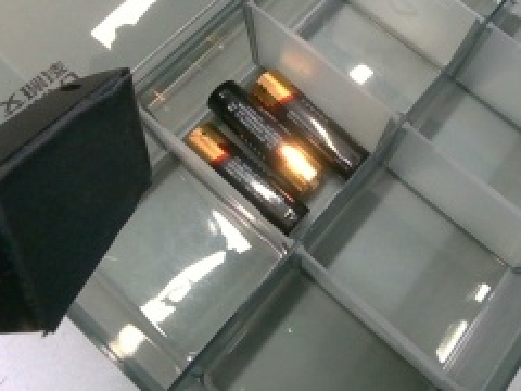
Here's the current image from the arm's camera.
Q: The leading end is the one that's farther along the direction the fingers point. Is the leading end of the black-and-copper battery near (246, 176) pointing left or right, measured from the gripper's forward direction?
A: left
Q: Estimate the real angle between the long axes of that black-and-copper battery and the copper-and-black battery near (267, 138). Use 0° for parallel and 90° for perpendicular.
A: 2 degrees
